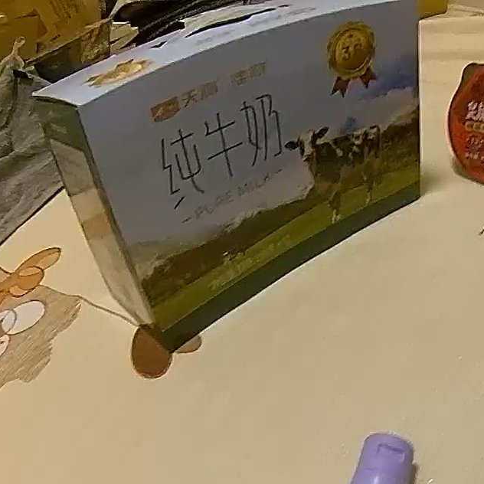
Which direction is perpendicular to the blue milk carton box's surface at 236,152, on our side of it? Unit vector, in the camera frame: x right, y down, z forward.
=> x=0.54, y=0.31, z=-0.78
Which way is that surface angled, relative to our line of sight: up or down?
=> Down
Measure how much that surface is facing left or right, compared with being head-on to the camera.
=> 32 deg right
